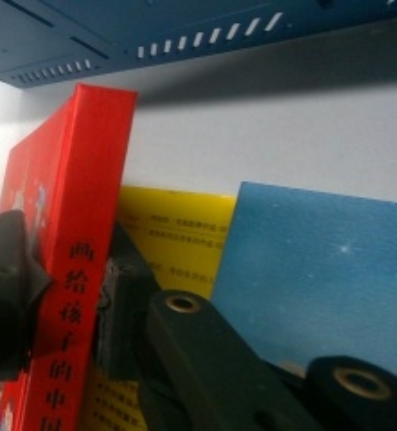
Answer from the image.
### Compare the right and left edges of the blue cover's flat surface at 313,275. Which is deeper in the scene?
the left edge

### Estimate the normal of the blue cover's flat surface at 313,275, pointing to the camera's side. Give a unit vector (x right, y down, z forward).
x=-0.40, y=-0.11, z=-0.91

